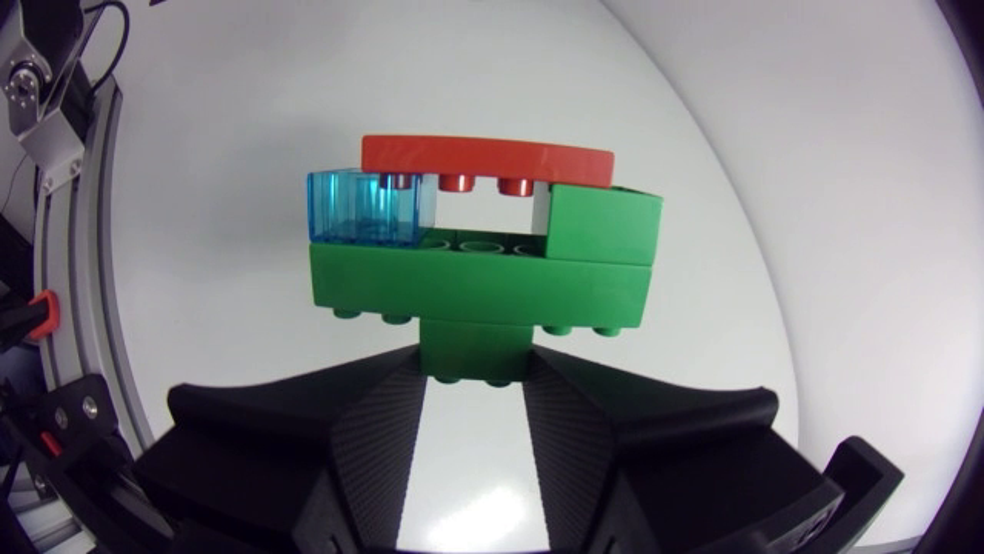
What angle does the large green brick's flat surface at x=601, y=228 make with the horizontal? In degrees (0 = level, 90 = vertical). 45°.
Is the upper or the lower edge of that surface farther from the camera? Lower.
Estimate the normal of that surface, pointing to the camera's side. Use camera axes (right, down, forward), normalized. [0.00, 0.37, -0.93]
